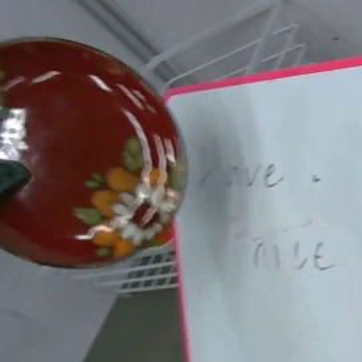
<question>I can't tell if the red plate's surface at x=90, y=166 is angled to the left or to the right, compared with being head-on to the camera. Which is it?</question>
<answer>left</answer>
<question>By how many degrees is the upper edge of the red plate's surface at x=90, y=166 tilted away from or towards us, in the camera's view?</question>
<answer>away by 6 degrees</answer>
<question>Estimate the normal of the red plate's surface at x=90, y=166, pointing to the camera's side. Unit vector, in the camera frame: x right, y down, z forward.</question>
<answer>x=-0.18, y=-0.08, z=-0.98</answer>
